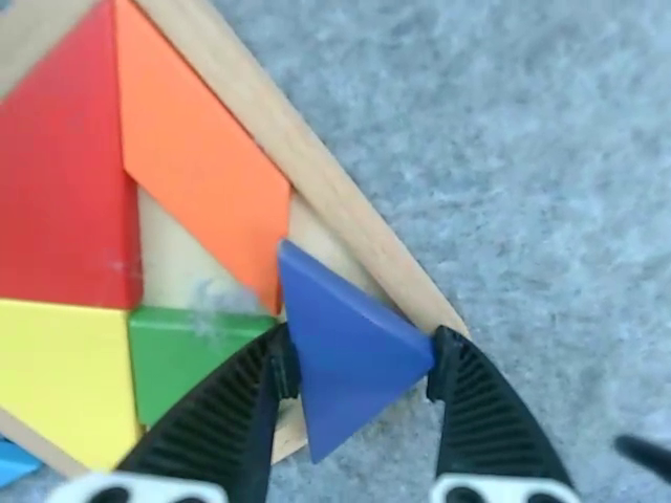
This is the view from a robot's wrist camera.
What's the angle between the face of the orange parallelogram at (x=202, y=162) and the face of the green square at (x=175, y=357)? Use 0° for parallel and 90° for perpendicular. 1°
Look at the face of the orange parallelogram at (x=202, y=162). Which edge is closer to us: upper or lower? the upper edge
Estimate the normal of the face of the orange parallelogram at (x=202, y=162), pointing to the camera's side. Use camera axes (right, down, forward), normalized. (-0.01, 0.40, -0.92)
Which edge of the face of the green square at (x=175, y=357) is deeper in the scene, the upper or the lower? the lower edge
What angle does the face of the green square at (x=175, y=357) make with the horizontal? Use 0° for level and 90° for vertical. 0°
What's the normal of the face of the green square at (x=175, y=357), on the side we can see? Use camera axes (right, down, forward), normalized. (-0.02, 0.40, -0.91)
